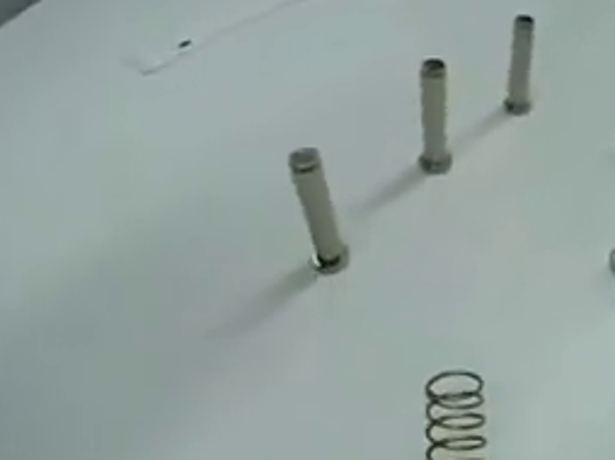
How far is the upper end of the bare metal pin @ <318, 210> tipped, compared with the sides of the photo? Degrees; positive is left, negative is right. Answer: 15
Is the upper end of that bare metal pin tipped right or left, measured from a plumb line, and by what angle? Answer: 0°
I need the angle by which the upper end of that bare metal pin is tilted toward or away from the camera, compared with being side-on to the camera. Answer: 44° toward the camera
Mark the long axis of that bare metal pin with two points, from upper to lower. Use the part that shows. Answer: <302, 148> and <335, 272>
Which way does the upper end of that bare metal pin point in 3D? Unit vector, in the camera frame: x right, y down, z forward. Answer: (-0.22, -0.68, -0.70)
